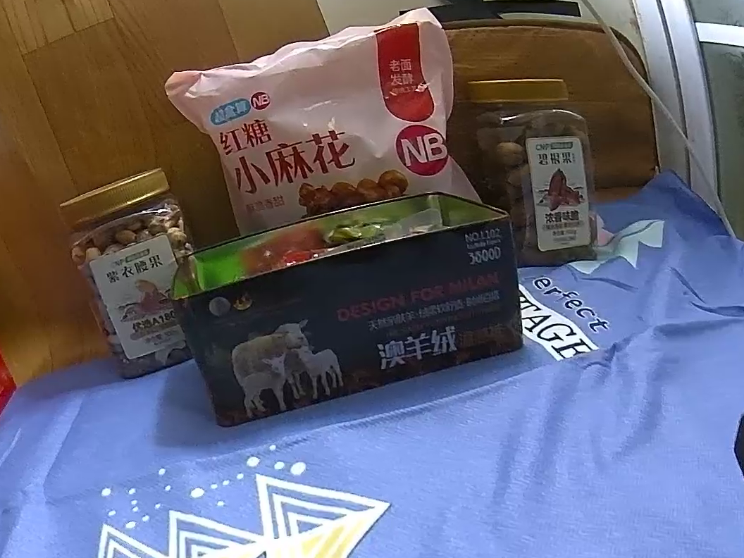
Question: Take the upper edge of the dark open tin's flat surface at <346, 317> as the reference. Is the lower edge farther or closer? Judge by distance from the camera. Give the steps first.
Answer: Normal (right, down, forward): x=0.27, y=0.25, z=-0.93
Result: Farther

